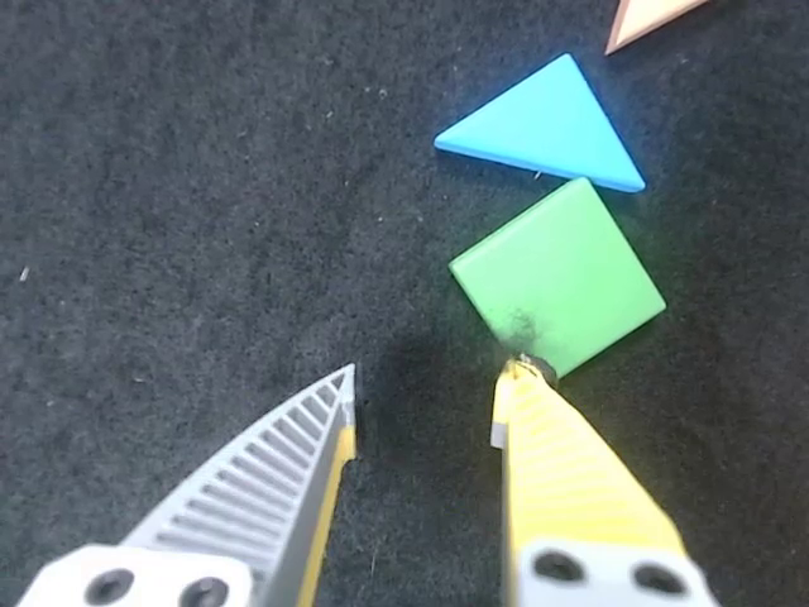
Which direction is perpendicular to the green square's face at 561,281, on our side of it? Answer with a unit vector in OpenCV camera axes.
x=0.02, y=0.11, z=-0.99

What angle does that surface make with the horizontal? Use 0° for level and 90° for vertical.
1 degree

